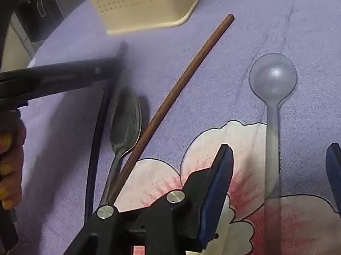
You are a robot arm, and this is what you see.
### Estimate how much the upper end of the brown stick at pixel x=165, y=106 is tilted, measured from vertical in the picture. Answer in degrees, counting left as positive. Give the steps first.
Ends: upper x=233, y=15; lower x=108, y=203
Result: -33

